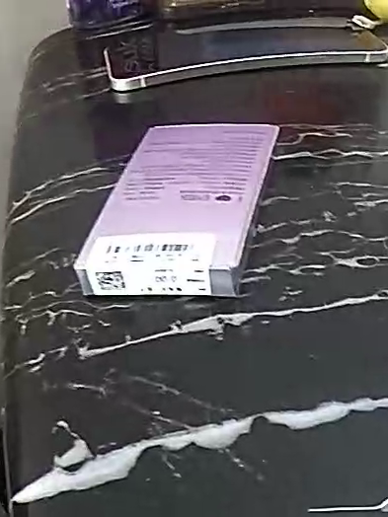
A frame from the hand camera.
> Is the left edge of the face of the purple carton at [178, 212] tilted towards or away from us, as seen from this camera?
away from us
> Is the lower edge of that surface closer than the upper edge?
yep
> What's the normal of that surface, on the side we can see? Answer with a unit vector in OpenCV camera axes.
[-0.08, -0.73, -0.68]
